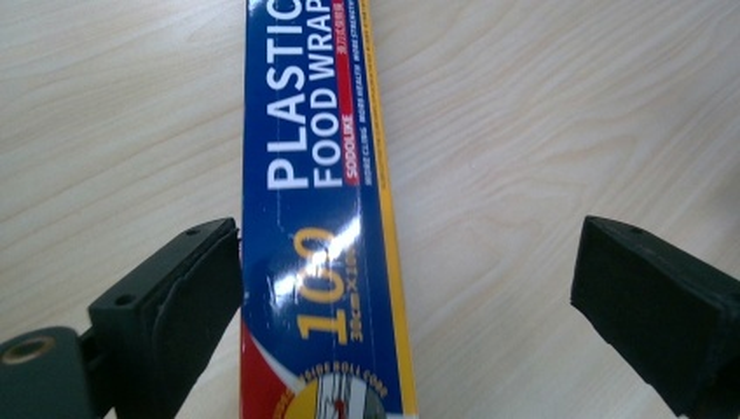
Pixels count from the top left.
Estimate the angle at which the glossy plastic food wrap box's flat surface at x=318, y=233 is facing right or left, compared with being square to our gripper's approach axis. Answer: 9° right
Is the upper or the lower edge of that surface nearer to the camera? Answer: lower
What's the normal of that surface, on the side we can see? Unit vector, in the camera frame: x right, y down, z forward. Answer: (0.13, -0.33, -0.93)
